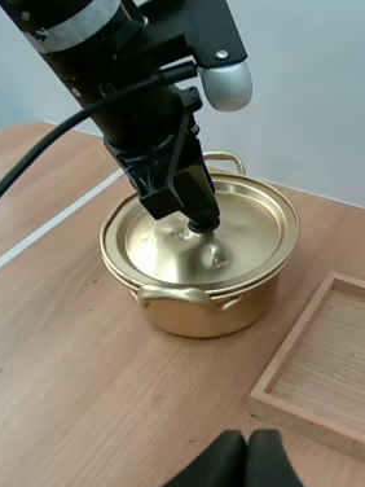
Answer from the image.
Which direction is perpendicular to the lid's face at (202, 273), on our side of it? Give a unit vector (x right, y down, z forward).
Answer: x=-0.13, y=-0.79, z=-0.60
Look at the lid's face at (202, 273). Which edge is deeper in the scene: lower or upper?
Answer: Upper
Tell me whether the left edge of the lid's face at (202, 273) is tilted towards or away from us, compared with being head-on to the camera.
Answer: Away
